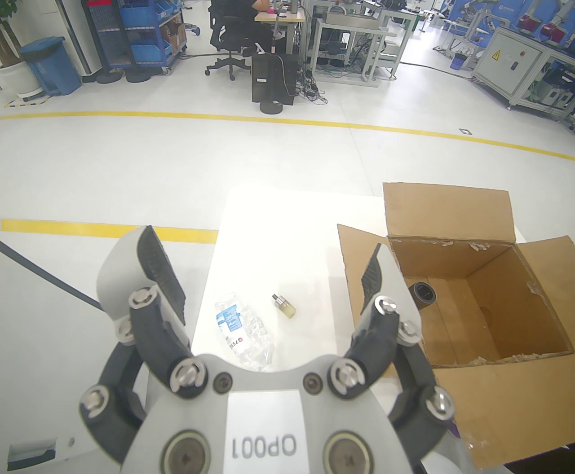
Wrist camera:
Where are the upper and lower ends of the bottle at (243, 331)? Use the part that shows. (223, 295) and (265, 369)
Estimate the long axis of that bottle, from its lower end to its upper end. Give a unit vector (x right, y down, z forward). (-0.58, -0.75, 0.32)
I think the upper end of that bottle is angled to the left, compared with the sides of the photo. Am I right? yes
